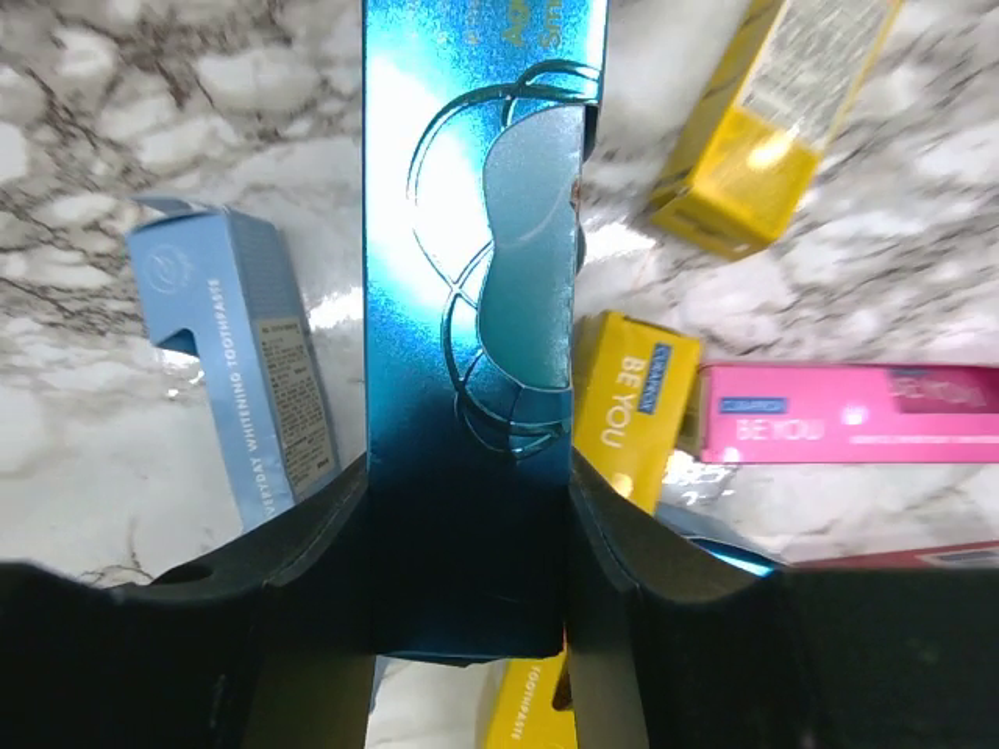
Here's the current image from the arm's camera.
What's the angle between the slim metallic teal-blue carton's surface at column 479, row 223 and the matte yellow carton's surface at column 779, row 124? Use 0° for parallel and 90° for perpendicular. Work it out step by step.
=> Normal (right, down, forward): x=0.00, y=0.12, z=-0.99
Other normal: x=0.10, y=0.09, z=-0.99
Result: 6 degrees
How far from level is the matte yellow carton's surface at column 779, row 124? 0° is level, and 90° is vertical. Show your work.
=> Normal (right, down, forward): x=0.10, y=0.09, z=-0.99
Up: x=0.09, y=0.06, z=-0.99
Result: 2 degrees
